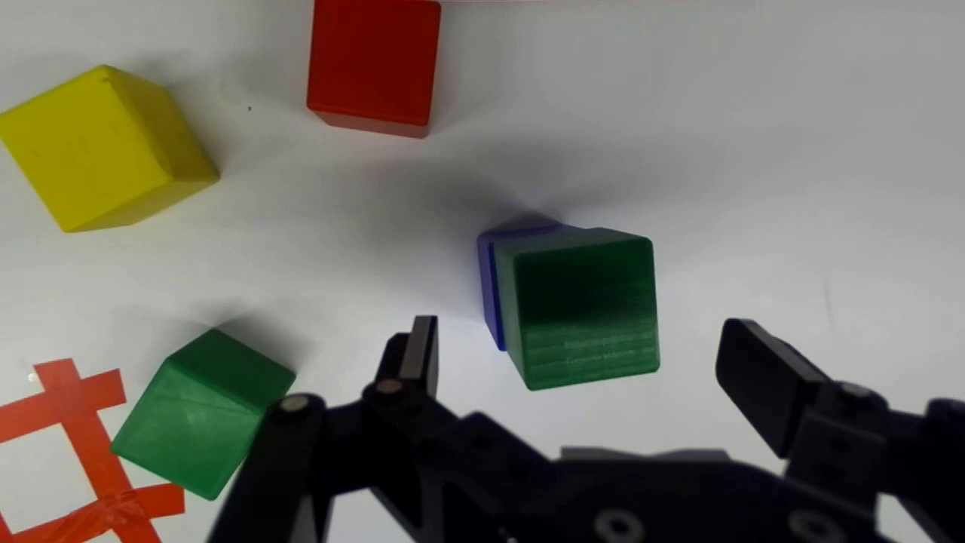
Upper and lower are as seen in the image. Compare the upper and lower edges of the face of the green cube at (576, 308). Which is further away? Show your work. Normal (right, down, forward): (0.11, 0.14, -0.98)
Result: Lower
